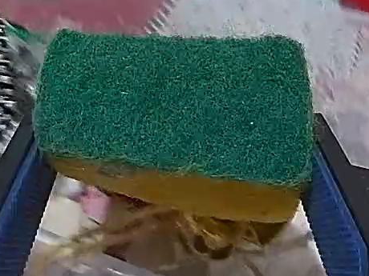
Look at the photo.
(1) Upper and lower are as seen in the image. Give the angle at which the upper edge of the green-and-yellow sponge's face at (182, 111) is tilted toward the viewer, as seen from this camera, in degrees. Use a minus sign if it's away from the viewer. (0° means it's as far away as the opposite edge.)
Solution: -28
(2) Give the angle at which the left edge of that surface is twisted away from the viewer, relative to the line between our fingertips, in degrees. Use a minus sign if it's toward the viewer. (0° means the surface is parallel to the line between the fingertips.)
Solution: 4
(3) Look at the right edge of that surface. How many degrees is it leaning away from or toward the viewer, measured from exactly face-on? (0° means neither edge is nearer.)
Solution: toward the viewer by 3 degrees
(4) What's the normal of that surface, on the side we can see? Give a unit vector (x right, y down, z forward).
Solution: x=-0.05, y=-0.42, z=-0.91
